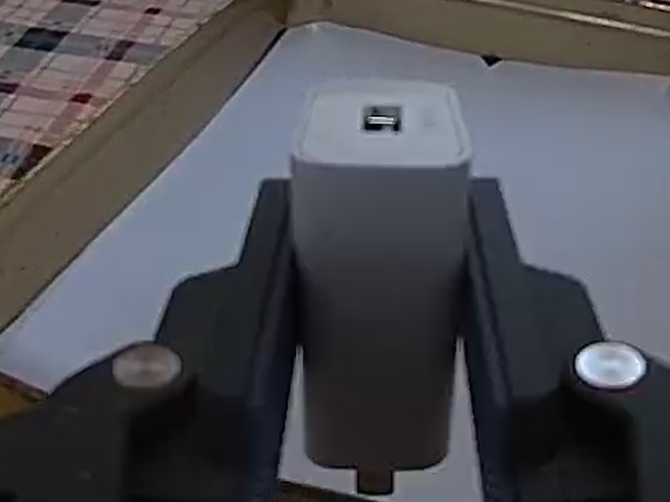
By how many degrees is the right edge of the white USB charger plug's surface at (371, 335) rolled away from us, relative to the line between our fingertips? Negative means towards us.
-1
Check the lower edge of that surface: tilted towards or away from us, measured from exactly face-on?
away
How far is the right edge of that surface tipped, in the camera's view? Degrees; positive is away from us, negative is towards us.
-1
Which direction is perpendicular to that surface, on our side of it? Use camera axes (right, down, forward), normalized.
x=-0.05, y=0.49, z=-0.87
